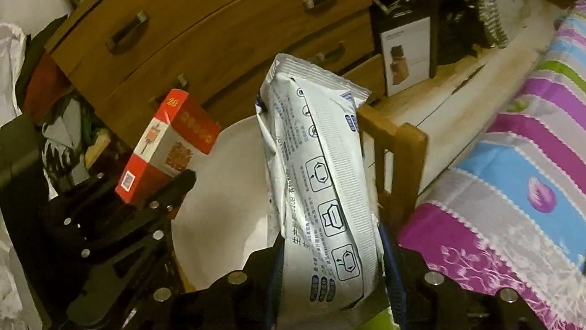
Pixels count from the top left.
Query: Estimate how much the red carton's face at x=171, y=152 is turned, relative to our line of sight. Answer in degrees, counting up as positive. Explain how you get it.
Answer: Normal (right, down, forward): (0.84, 0.33, -0.42)
Result: -21
